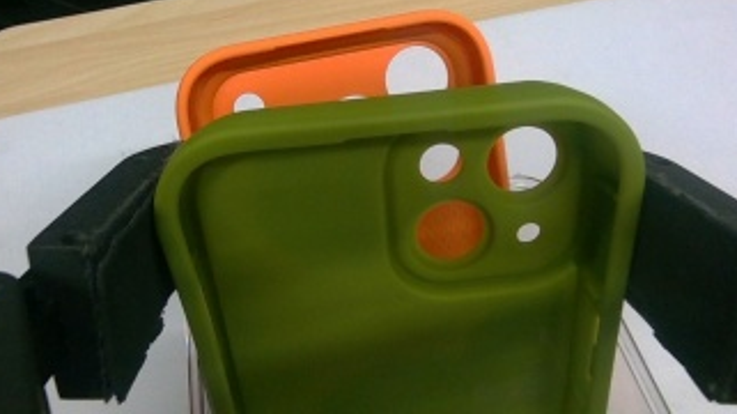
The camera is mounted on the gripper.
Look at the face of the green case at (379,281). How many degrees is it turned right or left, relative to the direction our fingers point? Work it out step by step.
Normal (right, down, forward): [0.09, 0.51, -0.85]
Fingers: [-0.04, -0.43, 0.90]
Result: 3 degrees right.

